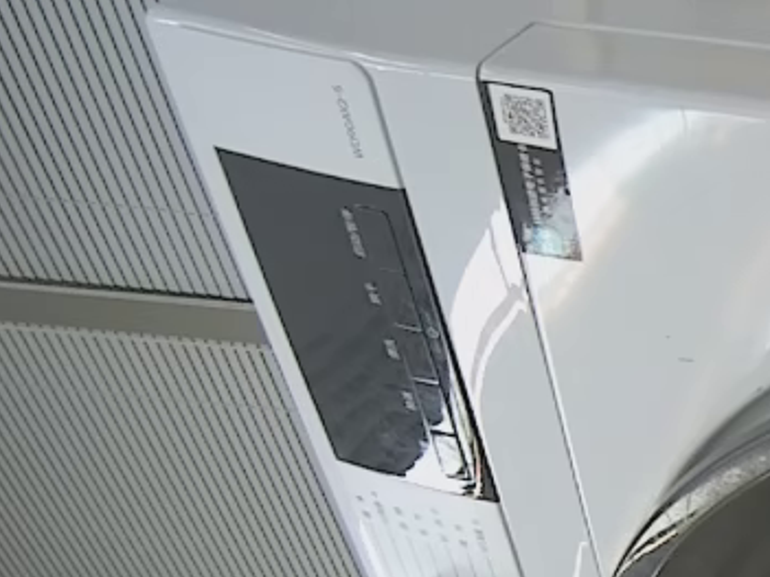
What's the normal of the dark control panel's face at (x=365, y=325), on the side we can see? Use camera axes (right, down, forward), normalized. [-0.59, 0.48, -0.65]
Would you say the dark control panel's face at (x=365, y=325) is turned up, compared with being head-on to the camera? no
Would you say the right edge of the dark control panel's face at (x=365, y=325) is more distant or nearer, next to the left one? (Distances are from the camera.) nearer
